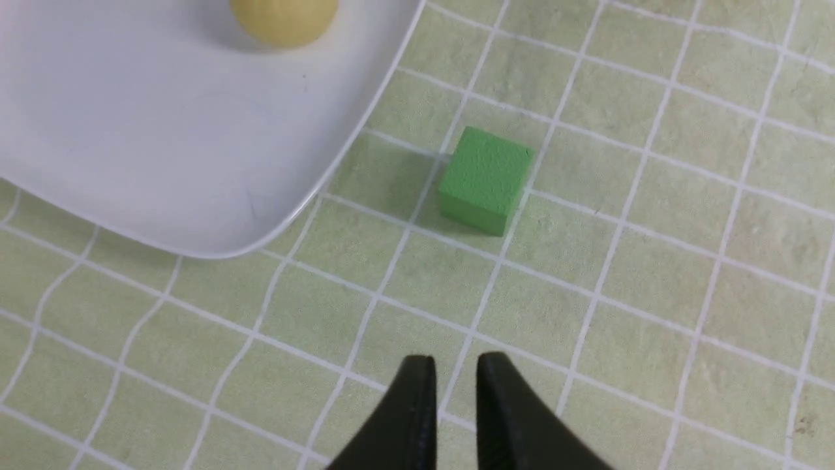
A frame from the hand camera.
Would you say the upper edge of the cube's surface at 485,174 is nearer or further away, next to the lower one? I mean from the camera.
further away
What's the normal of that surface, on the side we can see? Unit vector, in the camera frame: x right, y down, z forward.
x=-0.07, y=-0.28, z=-0.96
